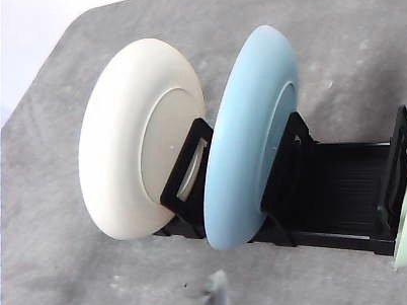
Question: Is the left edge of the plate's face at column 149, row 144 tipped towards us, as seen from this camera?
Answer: Yep.

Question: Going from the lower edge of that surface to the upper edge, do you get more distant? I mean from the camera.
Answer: Nope.

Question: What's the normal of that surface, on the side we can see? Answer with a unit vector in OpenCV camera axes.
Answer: x=0.89, y=0.19, z=-0.42

